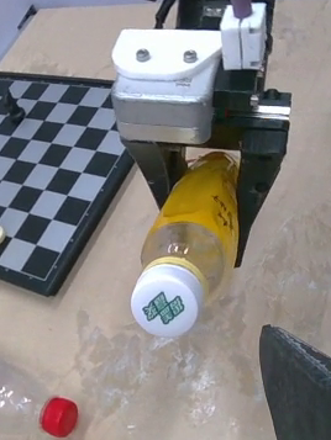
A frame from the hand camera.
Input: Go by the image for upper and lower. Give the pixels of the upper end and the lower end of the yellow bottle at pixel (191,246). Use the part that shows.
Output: (225,153) and (157,336)
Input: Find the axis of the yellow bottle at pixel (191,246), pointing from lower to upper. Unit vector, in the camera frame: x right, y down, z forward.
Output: [0.24, -0.51, 0.82]
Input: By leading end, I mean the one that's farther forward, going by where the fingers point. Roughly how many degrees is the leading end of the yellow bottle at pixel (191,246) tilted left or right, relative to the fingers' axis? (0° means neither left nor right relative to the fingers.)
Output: 17 degrees right.
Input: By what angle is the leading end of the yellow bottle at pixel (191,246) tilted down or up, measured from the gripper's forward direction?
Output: 11 degrees down.
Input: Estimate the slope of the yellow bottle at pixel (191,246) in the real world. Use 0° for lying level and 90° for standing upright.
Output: 23 degrees.
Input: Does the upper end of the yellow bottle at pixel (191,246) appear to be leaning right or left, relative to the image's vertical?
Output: Right.
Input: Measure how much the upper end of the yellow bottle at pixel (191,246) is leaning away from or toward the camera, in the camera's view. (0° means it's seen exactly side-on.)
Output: 57 degrees away.
